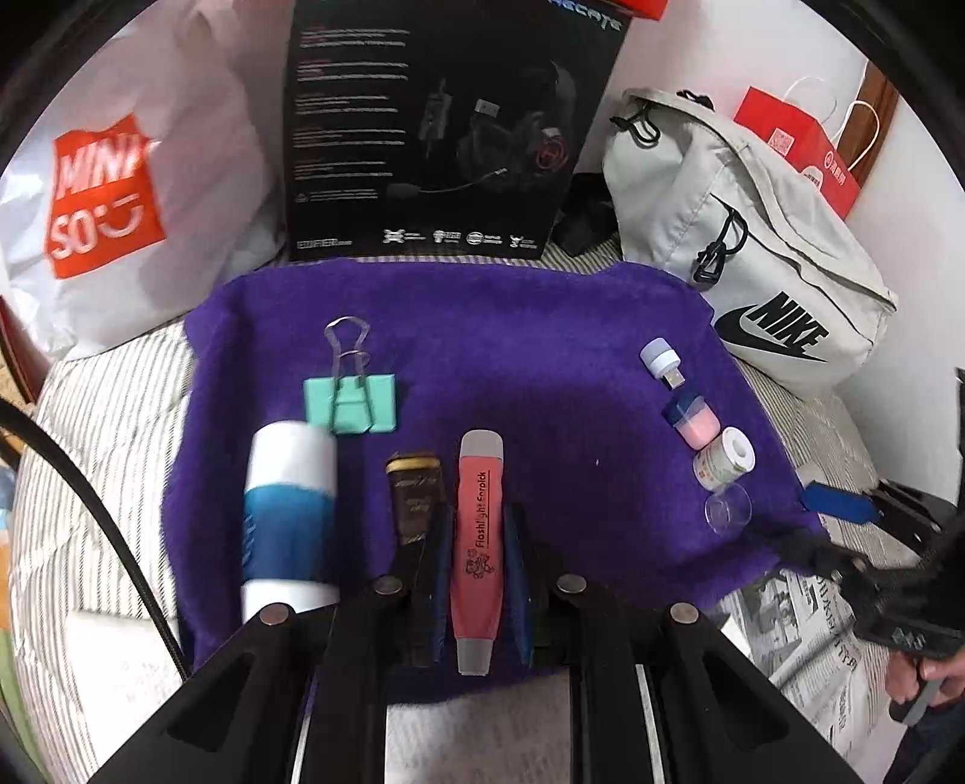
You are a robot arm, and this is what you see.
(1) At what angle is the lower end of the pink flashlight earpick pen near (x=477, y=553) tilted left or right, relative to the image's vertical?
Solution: Left by 2°.
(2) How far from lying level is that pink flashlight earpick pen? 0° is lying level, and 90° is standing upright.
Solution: 2°.
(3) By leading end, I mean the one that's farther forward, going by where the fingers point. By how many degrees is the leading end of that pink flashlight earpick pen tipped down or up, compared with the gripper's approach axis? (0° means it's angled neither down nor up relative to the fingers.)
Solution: Up by 45°.
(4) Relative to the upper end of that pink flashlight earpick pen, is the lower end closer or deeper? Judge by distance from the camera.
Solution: Closer.
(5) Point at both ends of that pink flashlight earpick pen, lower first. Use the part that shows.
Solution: (x=473, y=675) and (x=481, y=430)
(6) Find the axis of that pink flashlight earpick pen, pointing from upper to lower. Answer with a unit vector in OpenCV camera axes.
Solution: [-0.02, 0.83, -0.56]
